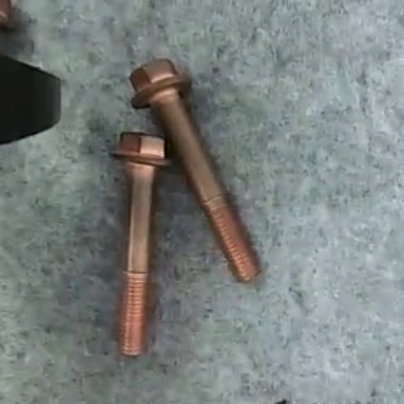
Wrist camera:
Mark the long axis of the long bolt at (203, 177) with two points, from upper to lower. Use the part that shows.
(148, 62) and (252, 280)
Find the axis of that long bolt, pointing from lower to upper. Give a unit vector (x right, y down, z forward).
[-0.42, -0.91, 0.03]
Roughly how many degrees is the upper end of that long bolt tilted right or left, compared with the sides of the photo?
Left by 26 degrees
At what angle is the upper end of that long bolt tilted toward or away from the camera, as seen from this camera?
Away from the camera by 4 degrees
